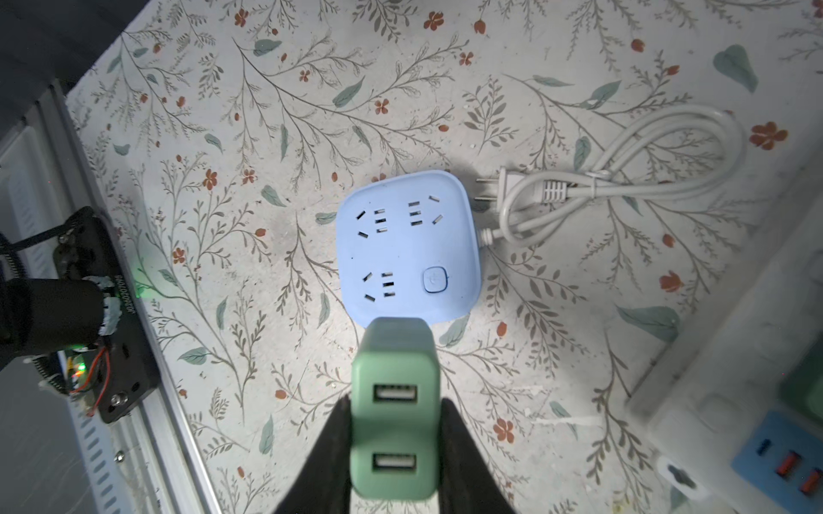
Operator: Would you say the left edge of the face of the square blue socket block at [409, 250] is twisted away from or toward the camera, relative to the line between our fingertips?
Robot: away from the camera
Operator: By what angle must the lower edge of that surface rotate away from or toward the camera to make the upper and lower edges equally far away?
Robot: turn it away from the camera by 7 degrees
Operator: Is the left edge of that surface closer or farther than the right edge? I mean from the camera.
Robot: farther
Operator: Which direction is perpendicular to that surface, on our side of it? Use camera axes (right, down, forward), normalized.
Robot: x=-0.21, y=-0.10, z=-0.97
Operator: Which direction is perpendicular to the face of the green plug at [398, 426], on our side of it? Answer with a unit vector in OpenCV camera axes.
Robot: x=0.04, y=0.02, z=-1.00
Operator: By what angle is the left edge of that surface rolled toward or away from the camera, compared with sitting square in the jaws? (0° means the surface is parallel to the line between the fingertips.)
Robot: away from the camera by 1 degree
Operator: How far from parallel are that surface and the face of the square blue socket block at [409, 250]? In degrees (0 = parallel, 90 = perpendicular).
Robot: 16 degrees
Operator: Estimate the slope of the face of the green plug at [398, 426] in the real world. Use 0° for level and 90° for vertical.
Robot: 16 degrees
